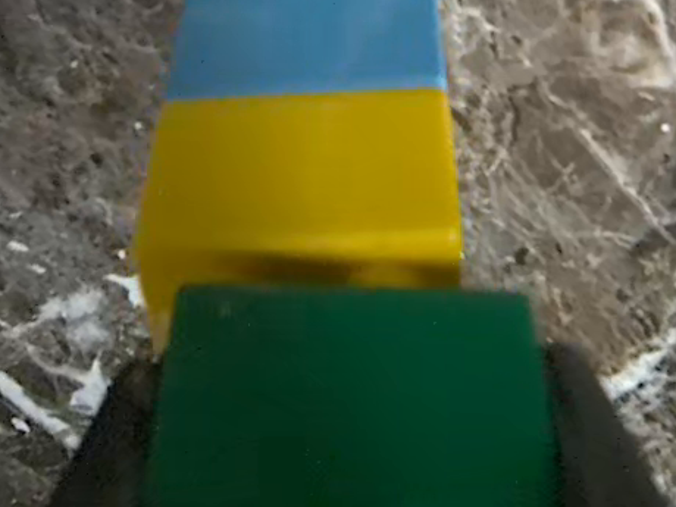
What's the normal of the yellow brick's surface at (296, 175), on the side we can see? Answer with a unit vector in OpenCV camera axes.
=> (-0.07, -0.54, -0.84)
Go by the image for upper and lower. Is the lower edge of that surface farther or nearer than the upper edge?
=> Nearer.
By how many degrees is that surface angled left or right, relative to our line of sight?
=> 7 degrees left.
